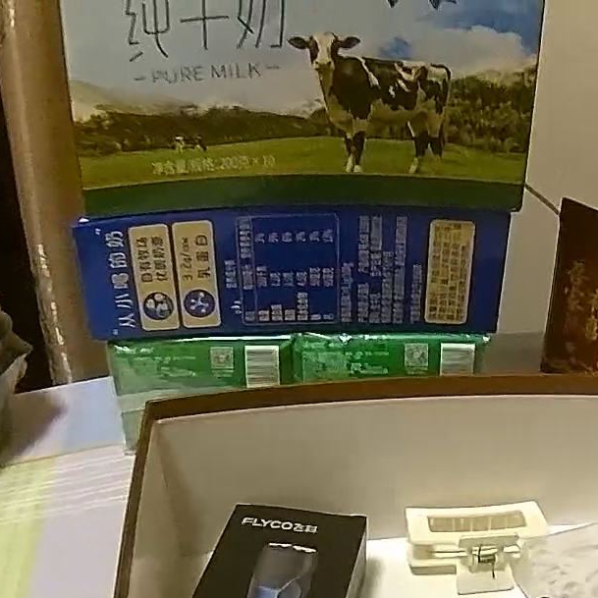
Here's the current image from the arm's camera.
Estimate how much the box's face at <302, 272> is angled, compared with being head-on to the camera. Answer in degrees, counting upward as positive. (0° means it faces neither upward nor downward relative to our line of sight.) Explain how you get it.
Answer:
Normal (right, down, forward): x=-0.05, y=0.40, z=-0.91
Result: -22
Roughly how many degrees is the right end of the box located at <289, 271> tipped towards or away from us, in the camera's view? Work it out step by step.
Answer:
Ends: right <506, 279>; left <74, 284>
Axis, left to right (right, down, forward): x=1.00, y=0.00, z=-0.06
Result: Towards us by 4°
